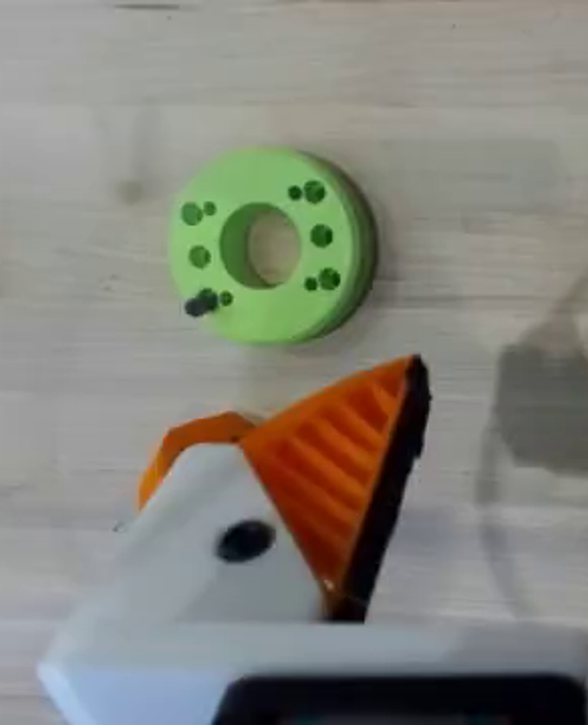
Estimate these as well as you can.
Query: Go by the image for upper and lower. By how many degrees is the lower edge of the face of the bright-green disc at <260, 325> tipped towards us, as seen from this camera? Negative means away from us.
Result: -3
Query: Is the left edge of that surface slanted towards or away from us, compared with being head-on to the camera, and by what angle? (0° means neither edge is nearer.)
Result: 29 deg away
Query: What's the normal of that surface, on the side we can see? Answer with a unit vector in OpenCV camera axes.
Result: x=-0.45, y=0.09, z=-0.89
